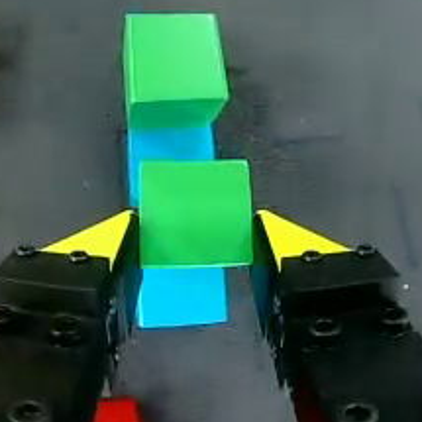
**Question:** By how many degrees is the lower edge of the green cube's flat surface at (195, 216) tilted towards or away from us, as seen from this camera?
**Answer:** 5° towards

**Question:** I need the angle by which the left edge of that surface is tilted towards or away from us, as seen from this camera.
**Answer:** 5° towards

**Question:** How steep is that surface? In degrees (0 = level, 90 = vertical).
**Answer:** 4°

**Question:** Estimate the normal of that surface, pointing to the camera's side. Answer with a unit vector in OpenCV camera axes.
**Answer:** [0.12, -0.10, -0.99]

